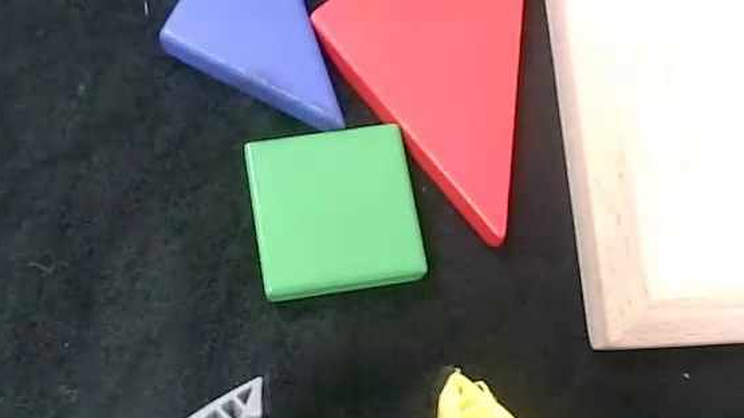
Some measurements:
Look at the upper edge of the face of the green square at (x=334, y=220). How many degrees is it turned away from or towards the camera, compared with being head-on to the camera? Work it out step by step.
Normal (right, down, forward): x=0.11, y=-0.25, z=-0.96
Result: 14 degrees away from the camera
